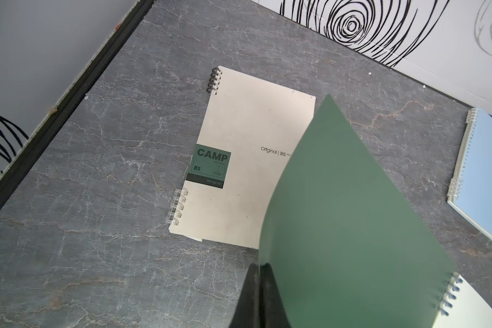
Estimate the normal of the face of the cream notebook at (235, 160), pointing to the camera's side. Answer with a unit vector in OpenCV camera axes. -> x=0.12, y=-0.30, z=-0.95
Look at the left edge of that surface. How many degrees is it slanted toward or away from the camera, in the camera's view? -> Toward the camera by 4 degrees.
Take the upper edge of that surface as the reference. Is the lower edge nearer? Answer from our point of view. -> Yes.
